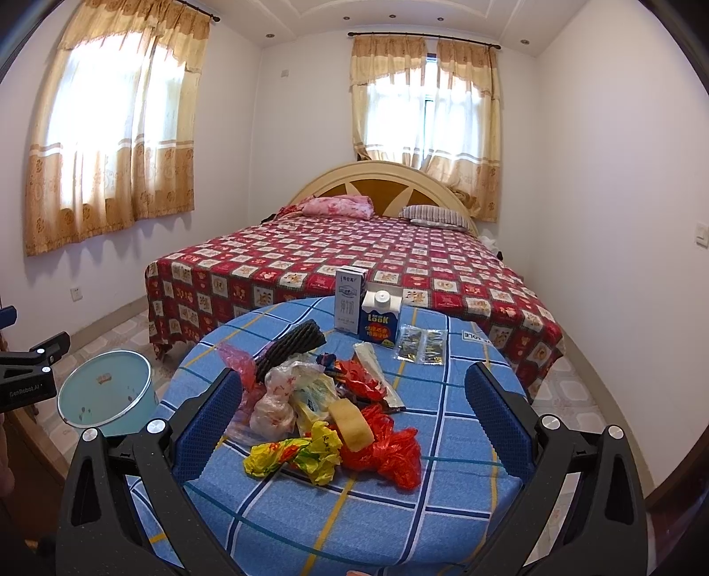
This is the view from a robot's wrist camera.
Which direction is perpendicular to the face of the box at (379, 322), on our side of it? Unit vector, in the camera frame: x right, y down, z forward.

[-0.25, 0.30, -0.92]

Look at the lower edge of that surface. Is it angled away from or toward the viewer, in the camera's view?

Away

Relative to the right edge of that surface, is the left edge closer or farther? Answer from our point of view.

Farther

